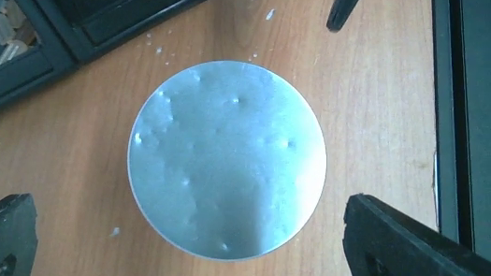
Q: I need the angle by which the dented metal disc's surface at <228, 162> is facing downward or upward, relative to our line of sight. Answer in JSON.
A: {"direction": "up", "degrees": 5}
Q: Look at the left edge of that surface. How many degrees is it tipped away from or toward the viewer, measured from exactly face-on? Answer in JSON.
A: {"direction": "none", "degrees": 0}
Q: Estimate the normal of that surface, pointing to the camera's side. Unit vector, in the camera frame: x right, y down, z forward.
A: (0.05, -0.16, -0.99)
